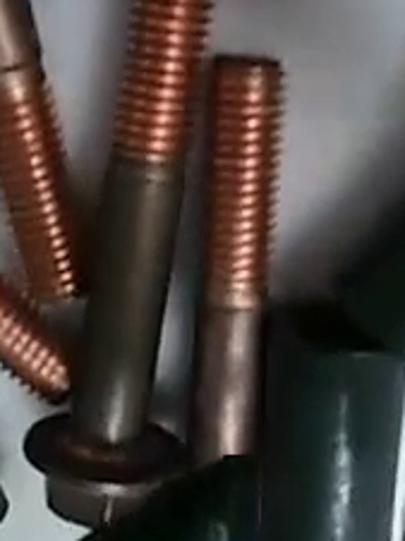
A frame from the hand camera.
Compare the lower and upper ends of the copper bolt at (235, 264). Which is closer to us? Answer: Upper
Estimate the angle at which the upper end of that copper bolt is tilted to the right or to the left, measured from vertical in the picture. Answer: 4° right
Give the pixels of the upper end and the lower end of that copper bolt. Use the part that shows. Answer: (248, 57) and (221, 466)
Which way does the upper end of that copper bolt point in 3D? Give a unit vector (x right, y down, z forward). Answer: (0.06, -0.96, -0.28)
